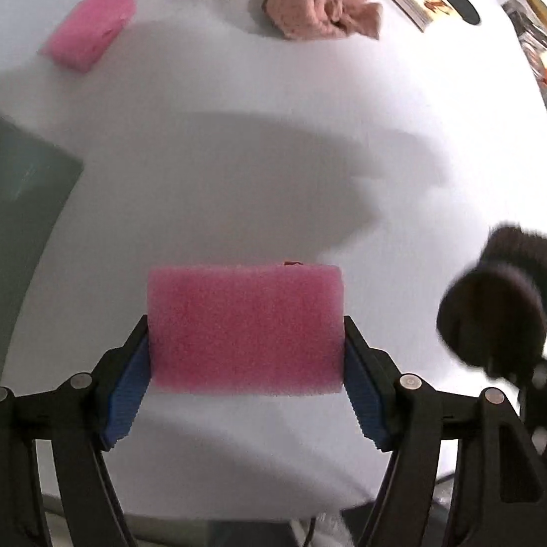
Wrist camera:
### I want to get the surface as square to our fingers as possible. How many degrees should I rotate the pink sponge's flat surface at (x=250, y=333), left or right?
0°.

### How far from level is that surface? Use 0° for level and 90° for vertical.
11°.

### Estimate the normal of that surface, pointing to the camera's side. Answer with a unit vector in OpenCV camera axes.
[0.10, -0.08, -0.99]

